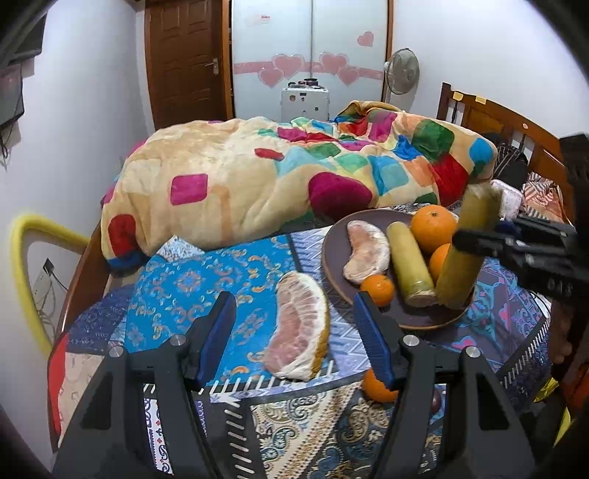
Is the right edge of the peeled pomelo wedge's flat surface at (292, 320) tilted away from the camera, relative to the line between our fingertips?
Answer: No
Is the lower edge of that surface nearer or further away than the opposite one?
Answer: Nearer
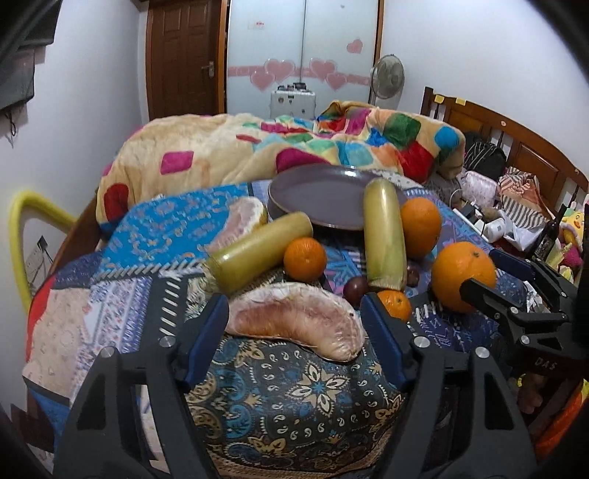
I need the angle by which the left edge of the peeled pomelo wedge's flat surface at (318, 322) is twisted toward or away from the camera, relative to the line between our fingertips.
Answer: 6° away
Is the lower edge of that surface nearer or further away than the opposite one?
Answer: Nearer
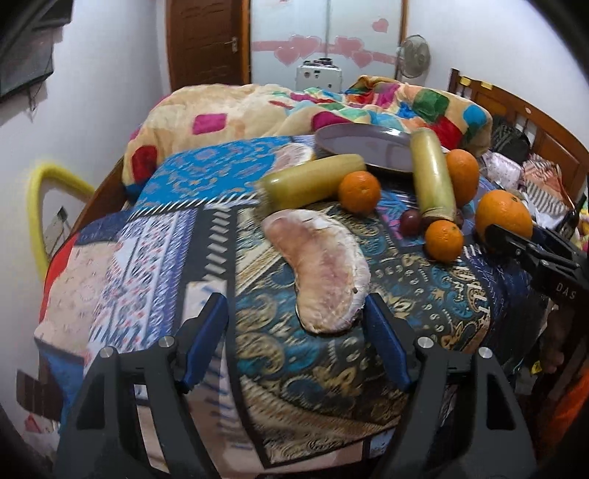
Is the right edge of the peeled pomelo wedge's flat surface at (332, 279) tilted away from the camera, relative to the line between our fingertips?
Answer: No
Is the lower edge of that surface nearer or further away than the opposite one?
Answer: Nearer
